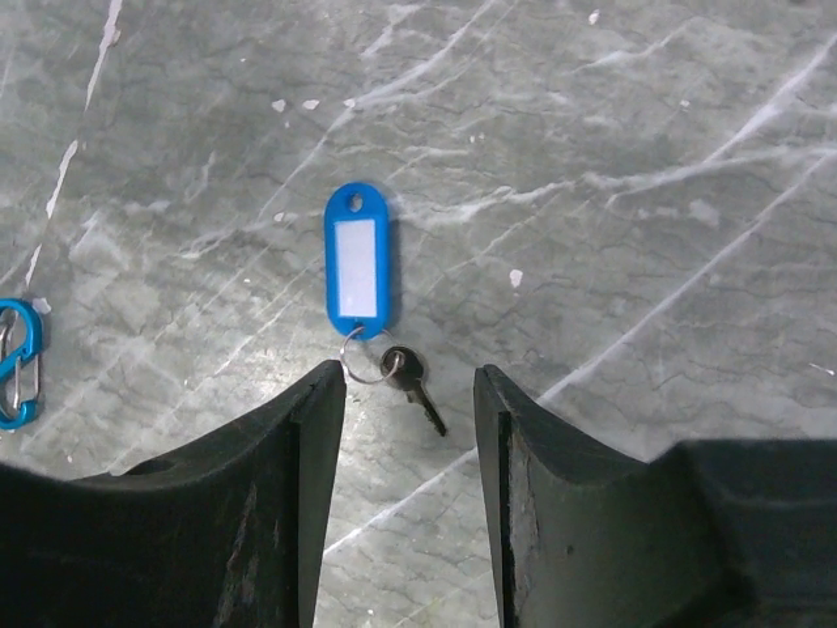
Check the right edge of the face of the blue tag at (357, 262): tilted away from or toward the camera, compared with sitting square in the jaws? toward the camera
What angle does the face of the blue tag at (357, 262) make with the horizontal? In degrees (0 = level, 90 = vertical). 4°
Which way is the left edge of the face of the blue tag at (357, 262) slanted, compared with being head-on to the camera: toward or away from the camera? away from the camera
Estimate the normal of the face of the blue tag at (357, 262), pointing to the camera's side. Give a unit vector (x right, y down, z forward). x=-0.30, y=0.10, z=-0.95
